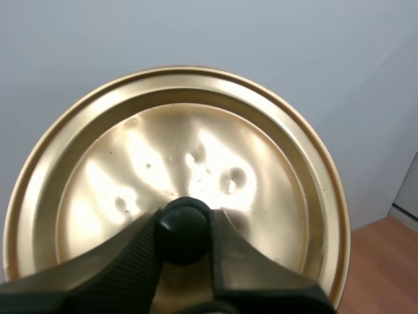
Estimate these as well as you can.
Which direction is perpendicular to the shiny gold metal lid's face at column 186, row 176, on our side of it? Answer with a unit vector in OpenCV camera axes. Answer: x=0.03, y=-0.14, z=-0.99
